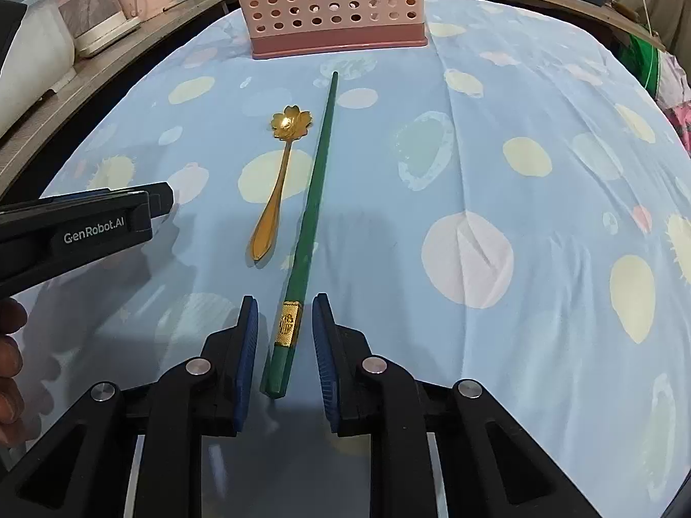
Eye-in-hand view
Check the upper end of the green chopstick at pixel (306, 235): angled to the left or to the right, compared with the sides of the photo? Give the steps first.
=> Ends: upper (335, 72); lower (273, 398)
Result: To the right
